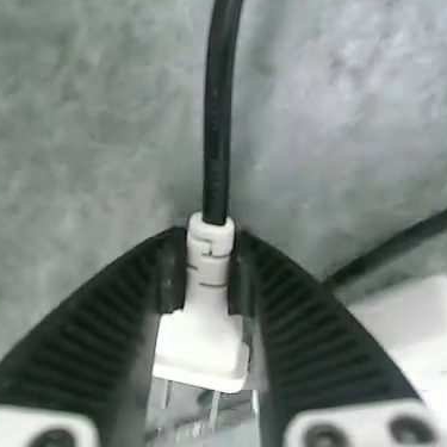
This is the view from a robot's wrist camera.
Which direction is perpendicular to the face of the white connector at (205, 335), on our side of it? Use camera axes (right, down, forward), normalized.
[-0.04, 0.45, -0.89]
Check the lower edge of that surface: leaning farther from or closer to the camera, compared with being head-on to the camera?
Farther from the camera
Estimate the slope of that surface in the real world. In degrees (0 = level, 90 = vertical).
8 degrees
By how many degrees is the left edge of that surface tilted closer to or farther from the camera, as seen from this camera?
5 degrees farther from the camera
